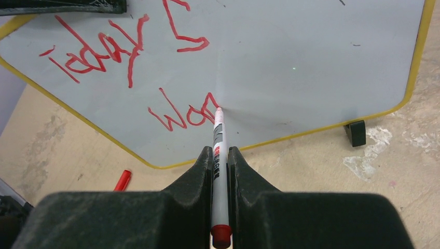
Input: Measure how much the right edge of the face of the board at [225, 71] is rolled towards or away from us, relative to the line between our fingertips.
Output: 0 degrees
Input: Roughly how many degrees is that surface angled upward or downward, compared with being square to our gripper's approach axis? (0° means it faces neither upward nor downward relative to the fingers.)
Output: down by 3 degrees
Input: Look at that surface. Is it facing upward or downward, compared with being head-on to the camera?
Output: down
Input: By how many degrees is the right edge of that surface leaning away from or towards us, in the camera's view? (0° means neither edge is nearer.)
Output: away by 1 degree
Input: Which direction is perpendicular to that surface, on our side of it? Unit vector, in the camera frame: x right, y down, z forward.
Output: (-0.01, 0.75, -0.66)
